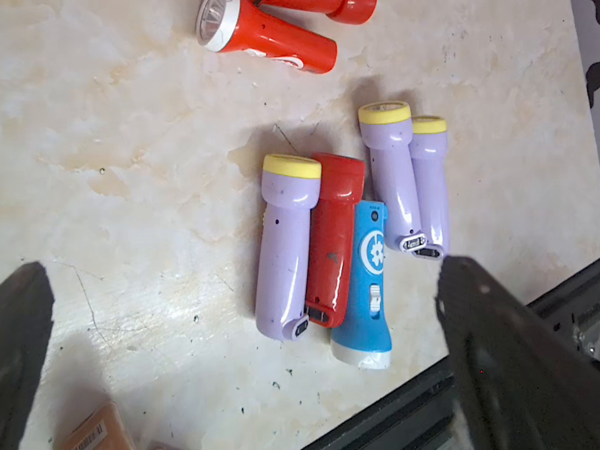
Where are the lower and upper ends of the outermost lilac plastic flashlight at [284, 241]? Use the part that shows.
[277, 340] and [291, 155]
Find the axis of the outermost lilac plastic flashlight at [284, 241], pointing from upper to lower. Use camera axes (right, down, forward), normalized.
x=-0.10, y=0.97, z=0.24
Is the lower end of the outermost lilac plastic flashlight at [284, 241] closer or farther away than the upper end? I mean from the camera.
farther away
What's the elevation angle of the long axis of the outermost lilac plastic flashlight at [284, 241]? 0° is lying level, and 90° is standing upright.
4 degrees
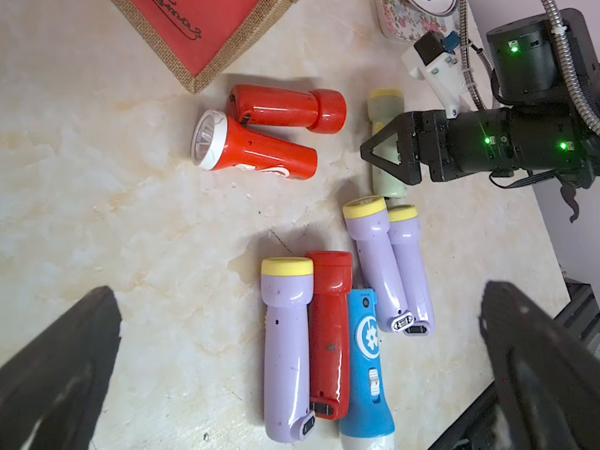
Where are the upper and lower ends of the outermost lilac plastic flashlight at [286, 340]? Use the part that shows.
[286, 257] and [288, 442]
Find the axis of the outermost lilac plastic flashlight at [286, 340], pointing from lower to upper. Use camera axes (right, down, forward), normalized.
x=-0.02, y=-1.00, z=-0.04
